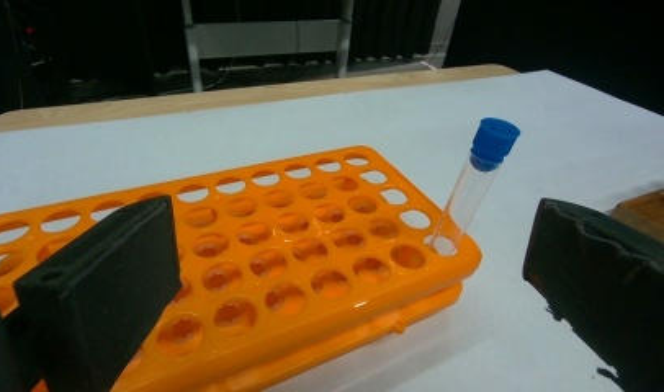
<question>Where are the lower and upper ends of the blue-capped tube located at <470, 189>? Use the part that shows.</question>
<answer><438, 253> and <504, 121></answer>
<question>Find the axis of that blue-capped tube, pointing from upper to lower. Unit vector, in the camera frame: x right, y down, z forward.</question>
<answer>(-0.13, 0.75, 0.65)</answer>
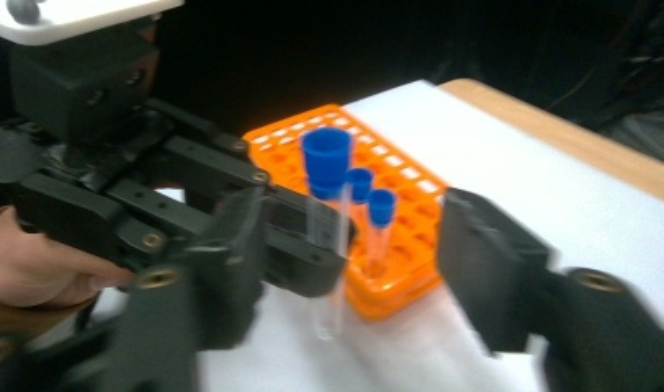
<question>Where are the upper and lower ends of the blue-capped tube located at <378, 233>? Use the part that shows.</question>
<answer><382, 189> and <375, 279></answer>
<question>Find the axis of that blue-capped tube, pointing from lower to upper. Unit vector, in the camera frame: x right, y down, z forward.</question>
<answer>(-0.05, -0.68, -0.73)</answer>
